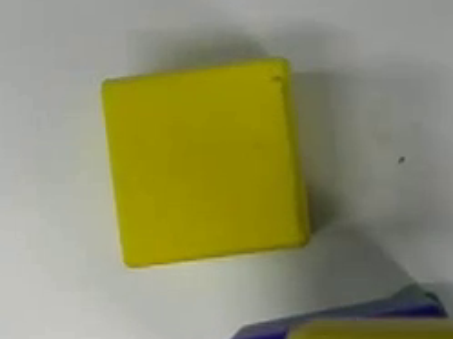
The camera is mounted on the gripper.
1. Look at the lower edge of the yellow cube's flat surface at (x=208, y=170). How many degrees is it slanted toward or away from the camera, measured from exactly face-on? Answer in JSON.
{"direction": "toward", "degrees": 1}
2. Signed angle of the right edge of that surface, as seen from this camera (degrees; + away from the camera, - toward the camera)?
-6
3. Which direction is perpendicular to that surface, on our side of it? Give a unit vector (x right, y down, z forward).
(-0.09, -0.03, -1.00)
